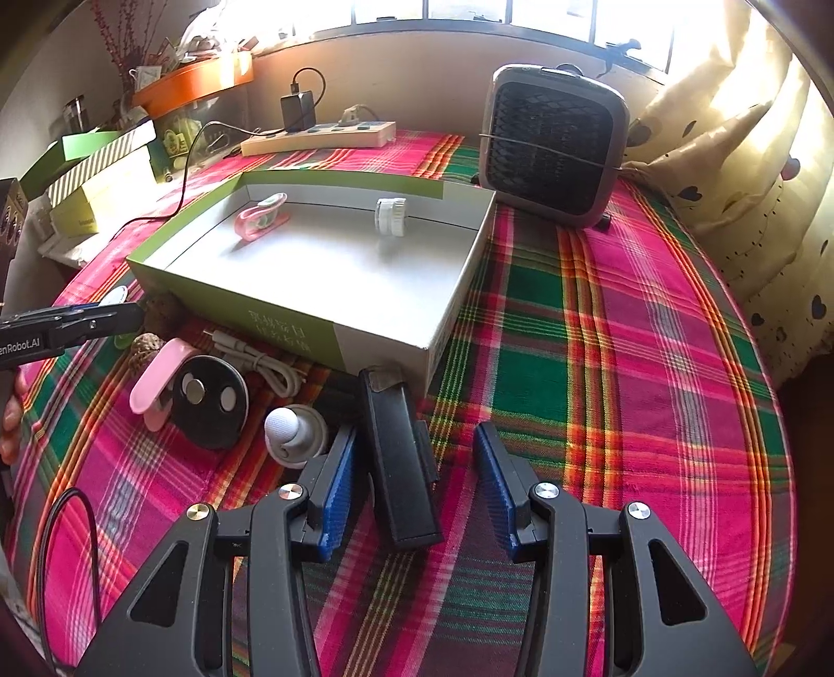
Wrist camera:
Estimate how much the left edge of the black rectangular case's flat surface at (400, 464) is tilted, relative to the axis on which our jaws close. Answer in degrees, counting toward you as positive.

5

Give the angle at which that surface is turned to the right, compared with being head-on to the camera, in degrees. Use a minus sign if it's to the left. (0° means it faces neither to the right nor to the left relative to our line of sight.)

4

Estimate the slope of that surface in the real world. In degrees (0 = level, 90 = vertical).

5°

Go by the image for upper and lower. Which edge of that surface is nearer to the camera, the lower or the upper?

lower

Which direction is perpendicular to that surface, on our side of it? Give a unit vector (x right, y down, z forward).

[0.10, -0.65, -0.75]

